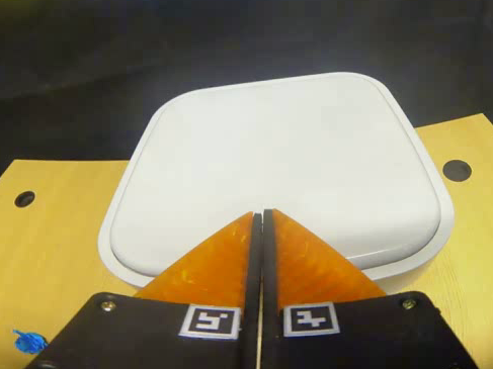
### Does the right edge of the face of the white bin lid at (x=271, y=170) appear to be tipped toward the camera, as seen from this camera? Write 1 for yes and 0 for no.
1

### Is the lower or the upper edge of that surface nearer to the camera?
the lower edge

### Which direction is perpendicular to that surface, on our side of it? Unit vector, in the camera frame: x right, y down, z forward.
[-0.17, -0.64, -0.75]

